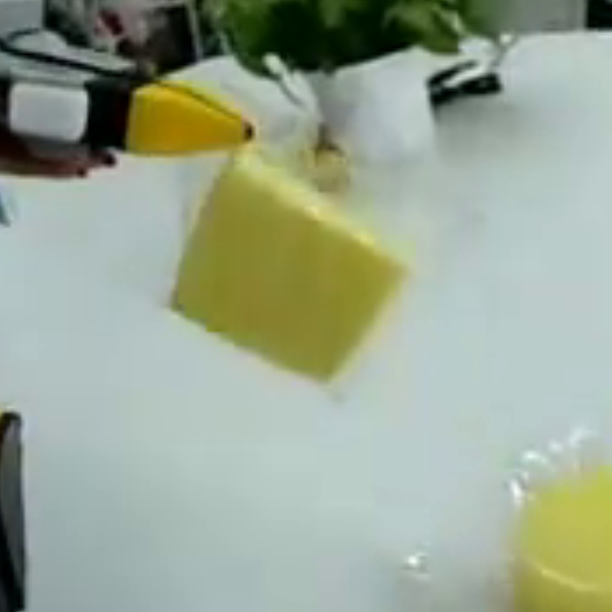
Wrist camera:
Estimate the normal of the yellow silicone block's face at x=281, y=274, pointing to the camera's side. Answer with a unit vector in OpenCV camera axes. (-0.18, 0.26, -0.95)
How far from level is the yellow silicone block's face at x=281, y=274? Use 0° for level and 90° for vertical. 74°
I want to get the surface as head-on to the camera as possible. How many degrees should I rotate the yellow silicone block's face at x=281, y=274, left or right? turn it right by 13°
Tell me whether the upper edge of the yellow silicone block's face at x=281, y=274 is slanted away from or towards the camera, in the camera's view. towards the camera
